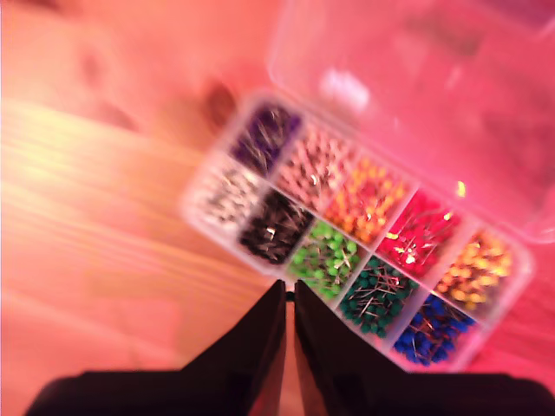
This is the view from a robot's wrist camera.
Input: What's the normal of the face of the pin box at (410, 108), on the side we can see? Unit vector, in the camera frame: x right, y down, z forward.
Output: [-0.09, -0.10, -0.99]
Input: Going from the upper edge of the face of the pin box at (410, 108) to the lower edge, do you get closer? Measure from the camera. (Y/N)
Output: Y
